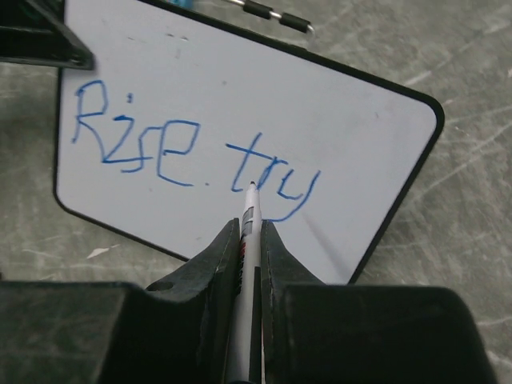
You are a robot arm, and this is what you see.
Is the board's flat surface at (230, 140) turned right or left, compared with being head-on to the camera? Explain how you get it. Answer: Normal (right, down, forward): [-0.15, 0.35, -0.92]
Result: Left
